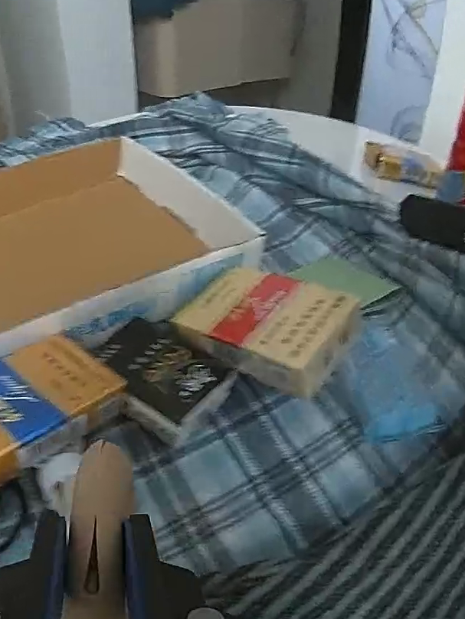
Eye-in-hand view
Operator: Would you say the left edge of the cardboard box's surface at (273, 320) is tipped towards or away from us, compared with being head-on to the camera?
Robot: away
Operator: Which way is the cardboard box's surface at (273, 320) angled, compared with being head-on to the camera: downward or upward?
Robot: up
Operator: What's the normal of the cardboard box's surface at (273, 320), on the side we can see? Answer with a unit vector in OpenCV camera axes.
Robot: [-0.26, -0.77, -0.58]
